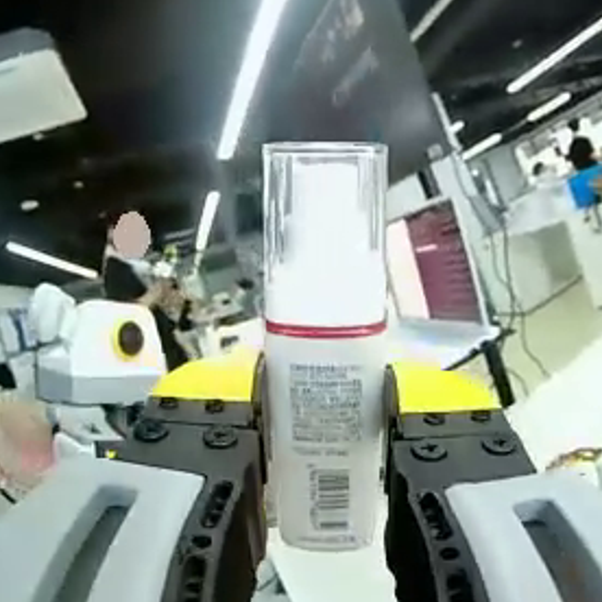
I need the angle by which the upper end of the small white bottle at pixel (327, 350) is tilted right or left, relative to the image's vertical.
1° left.
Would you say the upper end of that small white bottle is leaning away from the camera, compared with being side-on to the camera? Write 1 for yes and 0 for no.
0
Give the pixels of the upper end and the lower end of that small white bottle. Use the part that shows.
(322, 144) and (332, 550)
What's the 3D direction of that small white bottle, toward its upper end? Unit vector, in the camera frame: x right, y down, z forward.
x=-0.03, y=-0.97, z=-0.24
